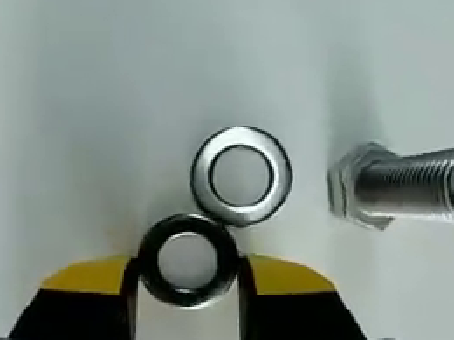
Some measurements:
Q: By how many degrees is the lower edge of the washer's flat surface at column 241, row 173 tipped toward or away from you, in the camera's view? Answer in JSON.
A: {"direction": "toward", "degrees": 1}
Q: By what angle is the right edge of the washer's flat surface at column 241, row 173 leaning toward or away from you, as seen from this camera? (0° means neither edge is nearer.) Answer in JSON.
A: {"direction": "away", "degrees": 9}
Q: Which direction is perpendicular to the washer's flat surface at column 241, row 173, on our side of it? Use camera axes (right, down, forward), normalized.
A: x=0.12, y=-0.02, z=-0.99
